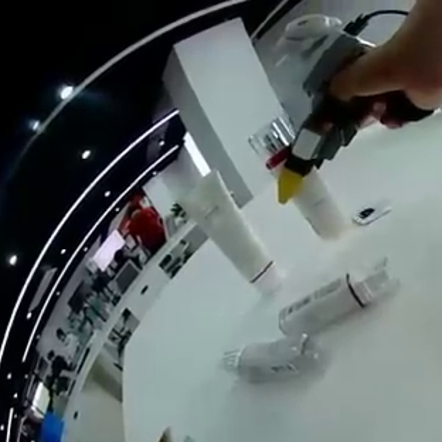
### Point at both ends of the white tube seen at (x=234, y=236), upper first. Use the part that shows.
(x=199, y=181) and (x=274, y=290)

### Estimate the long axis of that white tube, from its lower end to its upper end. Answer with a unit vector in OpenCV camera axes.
[-0.60, -0.80, -0.09]

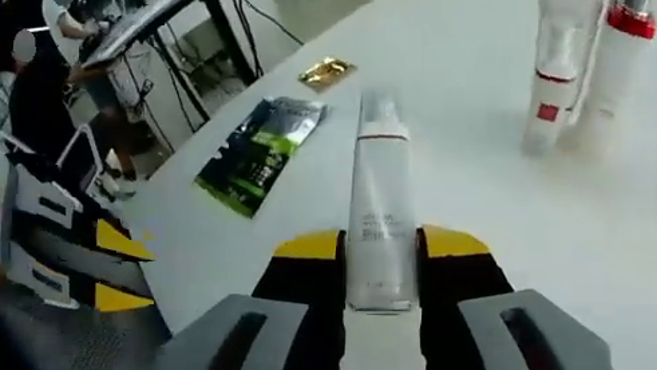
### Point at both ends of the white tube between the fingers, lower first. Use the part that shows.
(x=383, y=311) and (x=379, y=92)

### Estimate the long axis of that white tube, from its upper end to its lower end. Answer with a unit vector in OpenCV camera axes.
[-0.10, 0.85, -0.51]

